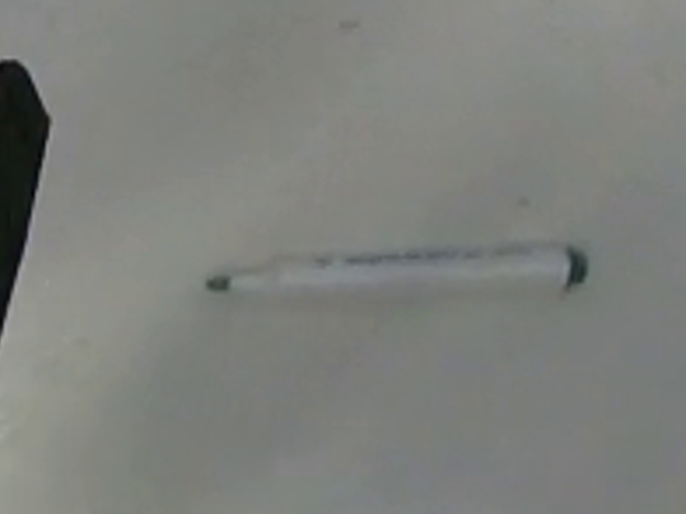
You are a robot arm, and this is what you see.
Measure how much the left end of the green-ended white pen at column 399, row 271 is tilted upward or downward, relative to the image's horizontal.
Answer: downward by 2 deg
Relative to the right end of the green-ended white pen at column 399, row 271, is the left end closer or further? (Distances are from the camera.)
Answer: closer
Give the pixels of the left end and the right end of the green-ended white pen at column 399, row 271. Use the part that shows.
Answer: column 208, row 278 and column 586, row 262
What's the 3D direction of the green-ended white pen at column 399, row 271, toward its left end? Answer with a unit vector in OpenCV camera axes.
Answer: (-0.99, 0.03, -0.13)
